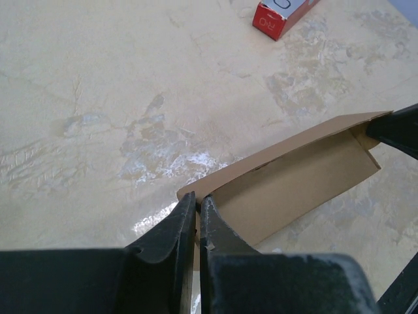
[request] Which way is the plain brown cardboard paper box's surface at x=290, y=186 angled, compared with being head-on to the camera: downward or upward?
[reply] Upward.
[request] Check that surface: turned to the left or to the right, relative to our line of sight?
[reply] To the right.
